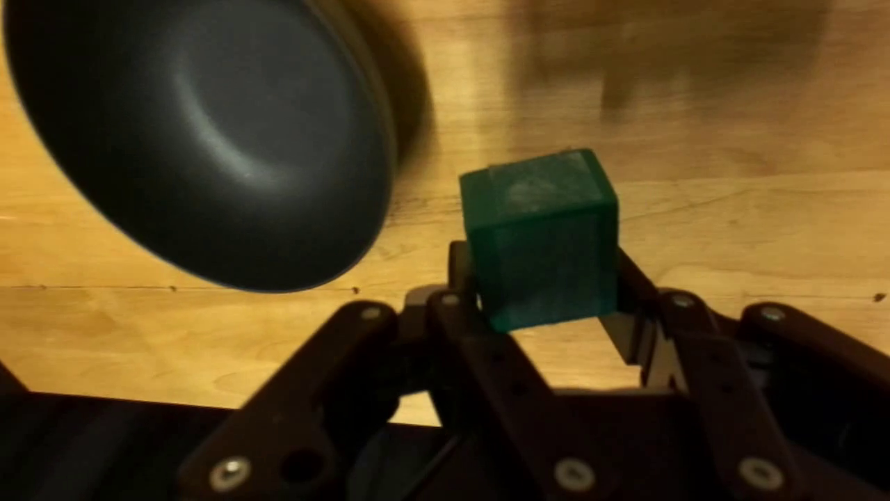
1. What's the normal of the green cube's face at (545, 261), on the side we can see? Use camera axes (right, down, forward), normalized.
[0.02, 0.52, -0.85]
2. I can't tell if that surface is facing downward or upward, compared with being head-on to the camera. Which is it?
down
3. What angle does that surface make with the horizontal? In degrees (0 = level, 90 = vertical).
14 degrees
